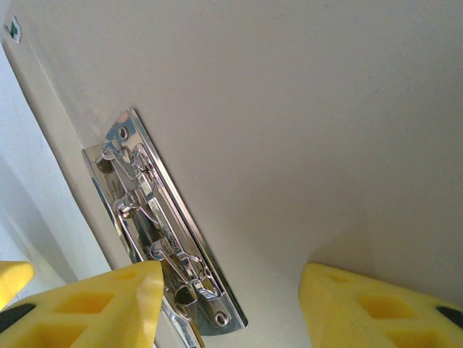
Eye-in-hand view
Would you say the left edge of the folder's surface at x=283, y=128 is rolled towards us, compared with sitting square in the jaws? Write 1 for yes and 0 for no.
0

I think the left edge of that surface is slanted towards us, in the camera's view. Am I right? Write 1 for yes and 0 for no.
0

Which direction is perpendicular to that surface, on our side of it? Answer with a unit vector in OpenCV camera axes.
[-0.57, 0.22, -0.79]

